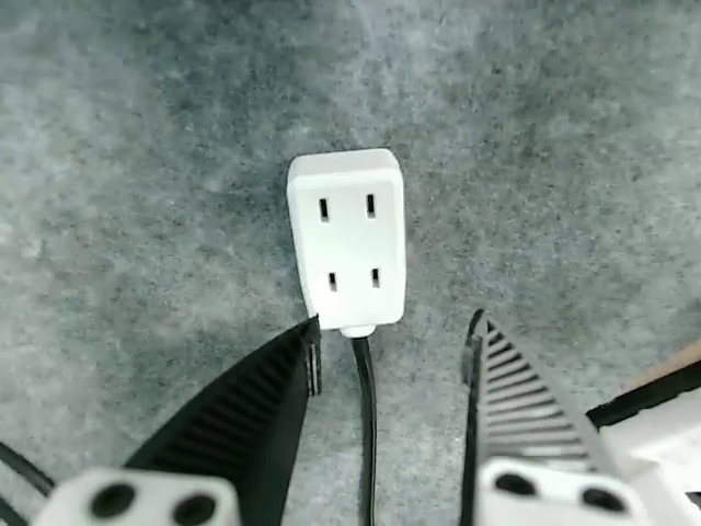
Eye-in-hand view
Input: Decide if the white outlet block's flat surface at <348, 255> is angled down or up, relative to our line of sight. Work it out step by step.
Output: Normal (right, down, forward): x=0.03, y=0.48, z=-0.88
Result: Down.
